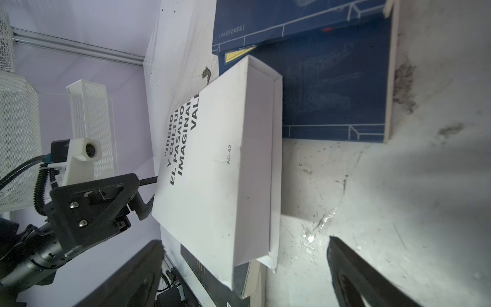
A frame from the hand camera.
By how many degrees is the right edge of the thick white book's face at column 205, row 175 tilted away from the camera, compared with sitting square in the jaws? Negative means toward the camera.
-51
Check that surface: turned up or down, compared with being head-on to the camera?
up
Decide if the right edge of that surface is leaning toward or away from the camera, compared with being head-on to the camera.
toward
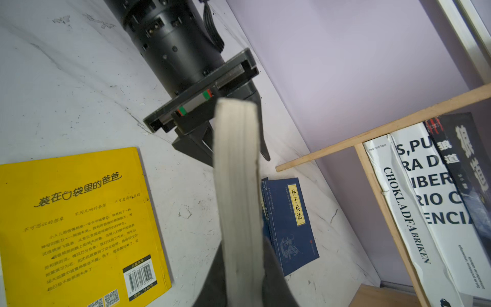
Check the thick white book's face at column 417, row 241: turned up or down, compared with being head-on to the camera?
down
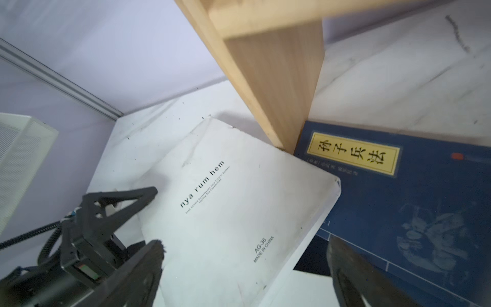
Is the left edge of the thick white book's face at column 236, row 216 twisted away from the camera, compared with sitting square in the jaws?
yep
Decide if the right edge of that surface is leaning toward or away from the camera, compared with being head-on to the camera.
toward
